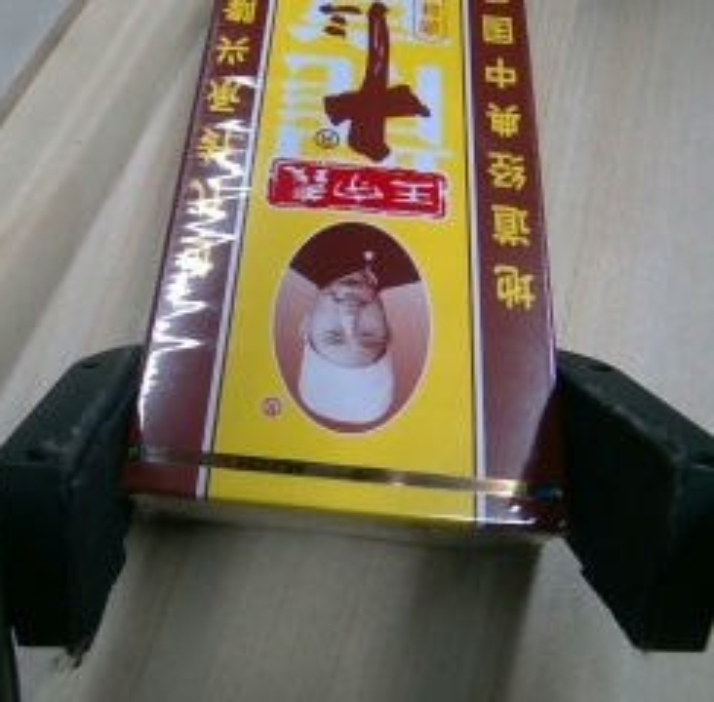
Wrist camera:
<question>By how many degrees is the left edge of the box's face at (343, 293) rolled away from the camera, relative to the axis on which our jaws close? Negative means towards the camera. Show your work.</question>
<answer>Normal (right, down, forward): (0.11, -0.35, -0.93)
Line between the fingertips: (0.99, 0.00, 0.12)
Result: 0</answer>
